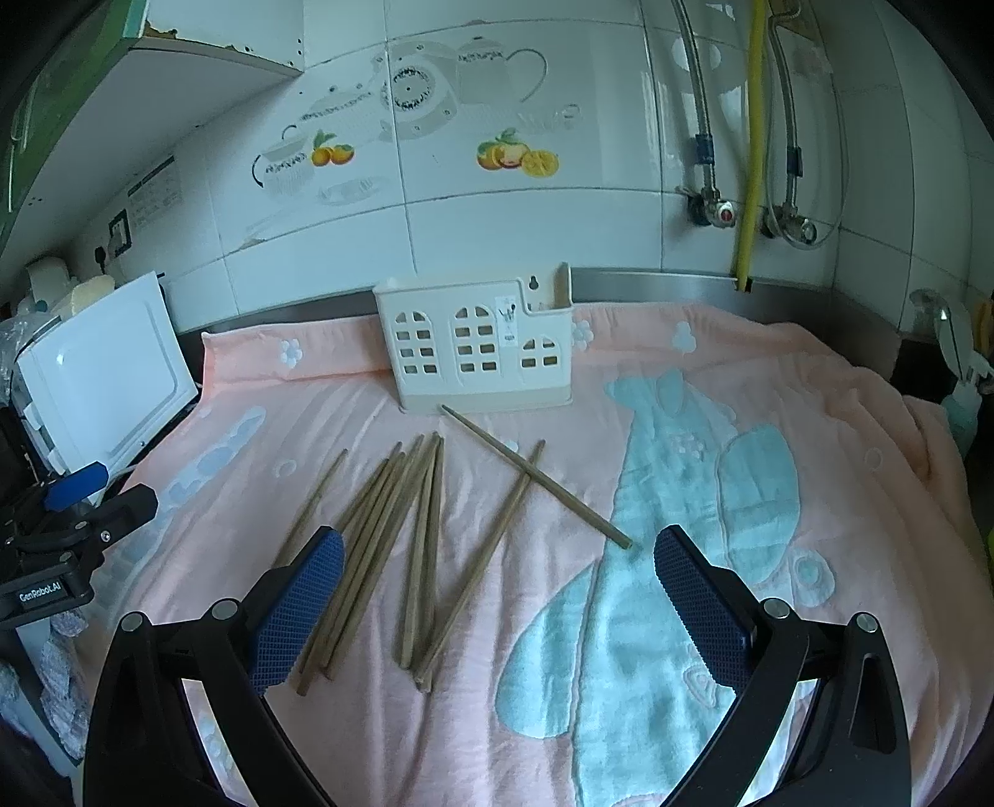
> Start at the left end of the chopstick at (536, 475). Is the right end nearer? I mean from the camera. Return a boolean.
true
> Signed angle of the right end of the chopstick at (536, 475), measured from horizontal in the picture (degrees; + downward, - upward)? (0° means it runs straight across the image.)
37
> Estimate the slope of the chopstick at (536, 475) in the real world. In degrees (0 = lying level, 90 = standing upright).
2 degrees
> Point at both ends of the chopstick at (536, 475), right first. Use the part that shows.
(630, 545) and (442, 403)
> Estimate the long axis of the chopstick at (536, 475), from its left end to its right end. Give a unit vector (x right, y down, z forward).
x=0.62, y=0.40, z=-0.68
